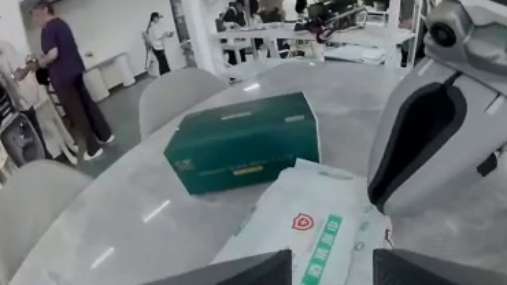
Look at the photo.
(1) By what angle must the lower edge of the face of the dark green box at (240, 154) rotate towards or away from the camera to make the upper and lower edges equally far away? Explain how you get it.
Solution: Normal (right, down, forward): [-0.02, 0.54, -0.84]
Result: turn it towards the camera by 36 degrees
